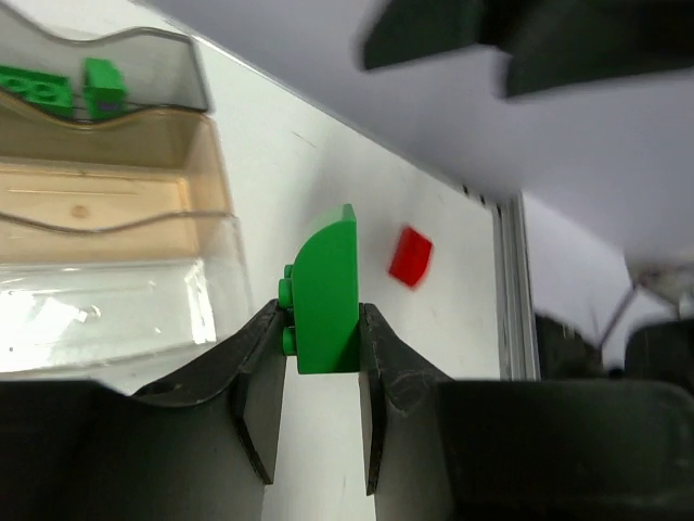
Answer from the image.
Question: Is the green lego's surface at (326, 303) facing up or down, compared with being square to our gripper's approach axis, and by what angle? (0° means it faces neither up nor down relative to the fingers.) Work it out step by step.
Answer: Normal (right, down, forward): (-0.02, 0.25, -0.97)
Fingers: (0.00, -0.77, 0.64)
Result: 36° up

